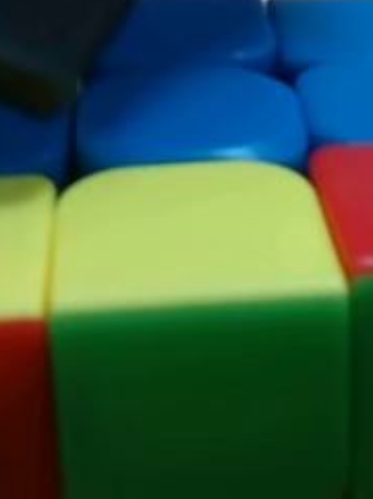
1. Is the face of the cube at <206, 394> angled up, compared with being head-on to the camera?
no
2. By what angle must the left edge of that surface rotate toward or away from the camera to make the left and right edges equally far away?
turn it 7° away from the camera
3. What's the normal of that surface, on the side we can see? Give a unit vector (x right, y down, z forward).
[0.09, 0.43, -0.90]
